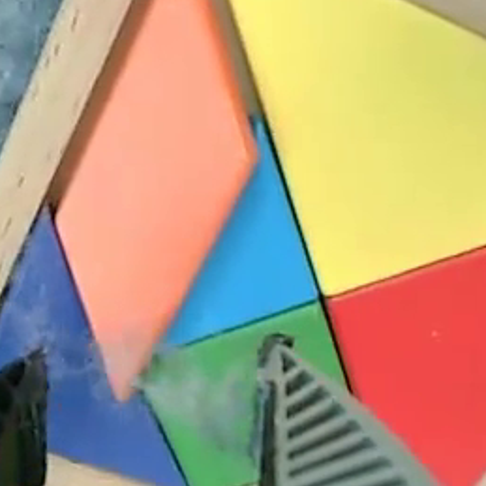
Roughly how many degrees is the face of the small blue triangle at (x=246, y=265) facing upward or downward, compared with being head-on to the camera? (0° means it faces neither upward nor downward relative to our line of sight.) downward by 27°
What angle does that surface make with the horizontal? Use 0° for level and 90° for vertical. 1°
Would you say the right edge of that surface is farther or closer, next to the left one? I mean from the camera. farther
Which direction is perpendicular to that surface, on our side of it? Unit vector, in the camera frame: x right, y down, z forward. [0.15, 0.43, -0.89]
